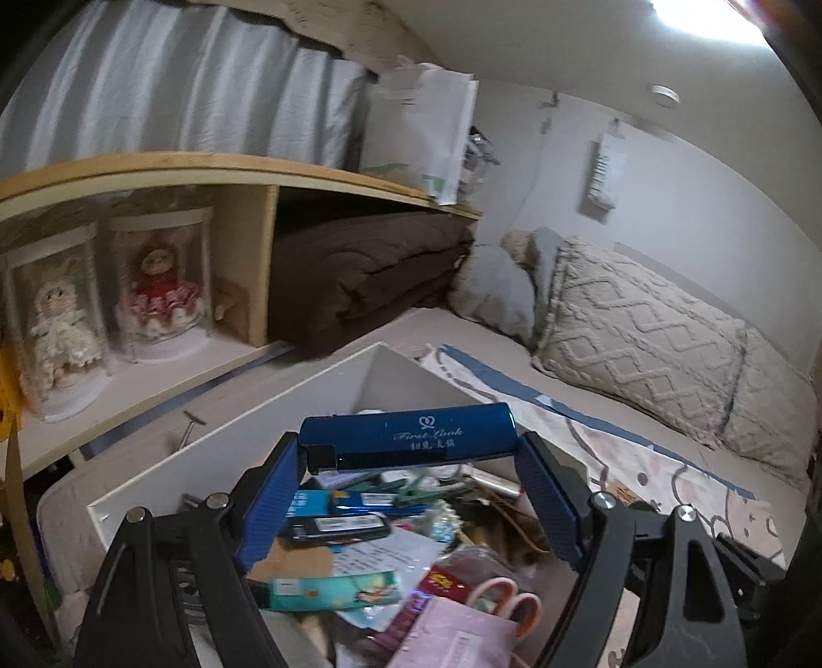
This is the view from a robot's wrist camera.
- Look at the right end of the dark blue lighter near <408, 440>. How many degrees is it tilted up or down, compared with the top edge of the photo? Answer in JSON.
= {"direction": "up", "degrees": 5}
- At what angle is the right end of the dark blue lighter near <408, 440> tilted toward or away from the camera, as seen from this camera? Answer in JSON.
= {"direction": "away", "degrees": 4}
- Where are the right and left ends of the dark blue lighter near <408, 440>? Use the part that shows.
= <516, 427> and <299, 447>
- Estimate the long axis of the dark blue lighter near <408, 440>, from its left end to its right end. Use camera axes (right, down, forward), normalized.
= x=0.99, y=-0.07, z=0.10
